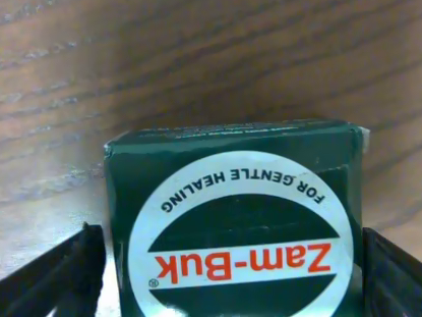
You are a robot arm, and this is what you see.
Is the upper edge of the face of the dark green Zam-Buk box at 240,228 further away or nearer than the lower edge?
nearer
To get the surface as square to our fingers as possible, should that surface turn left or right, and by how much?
turn it left by 3 degrees
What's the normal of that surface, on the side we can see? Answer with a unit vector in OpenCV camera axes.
[0.00, 0.18, -0.98]
